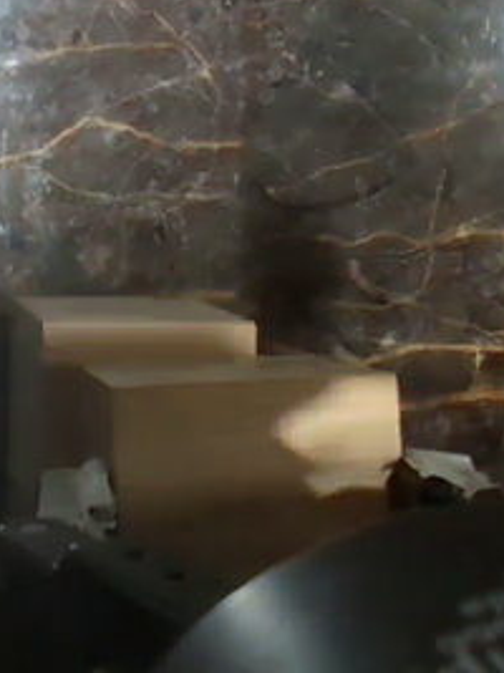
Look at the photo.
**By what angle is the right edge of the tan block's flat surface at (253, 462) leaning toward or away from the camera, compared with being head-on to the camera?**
Away by 21 degrees

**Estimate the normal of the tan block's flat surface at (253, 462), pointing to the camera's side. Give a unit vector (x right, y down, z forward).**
x=0.35, y=-0.01, z=-0.94

